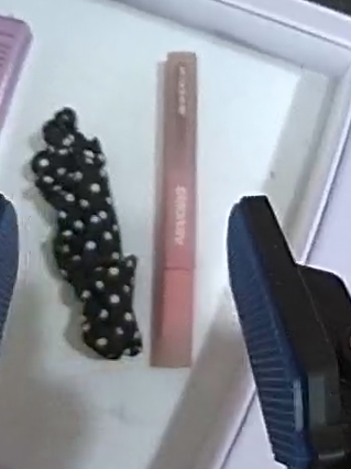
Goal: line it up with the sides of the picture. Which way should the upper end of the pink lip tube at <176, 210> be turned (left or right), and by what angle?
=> Turn it left by 2°
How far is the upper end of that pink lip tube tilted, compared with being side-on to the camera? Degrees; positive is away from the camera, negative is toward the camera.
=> 8
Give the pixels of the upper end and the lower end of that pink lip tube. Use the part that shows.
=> <180, 51> and <170, 368>
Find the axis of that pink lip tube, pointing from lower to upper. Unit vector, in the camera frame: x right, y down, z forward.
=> x=0.03, y=-0.99, z=0.10
